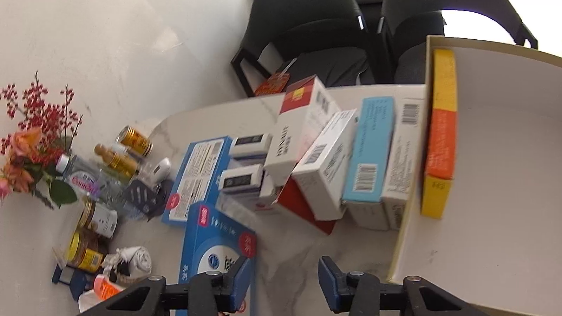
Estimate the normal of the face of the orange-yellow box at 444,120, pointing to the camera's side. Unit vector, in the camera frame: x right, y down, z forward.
(-0.46, -0.52, -0.72)

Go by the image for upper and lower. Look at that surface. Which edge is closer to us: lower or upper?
lower

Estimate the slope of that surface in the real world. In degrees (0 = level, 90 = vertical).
0 degrees

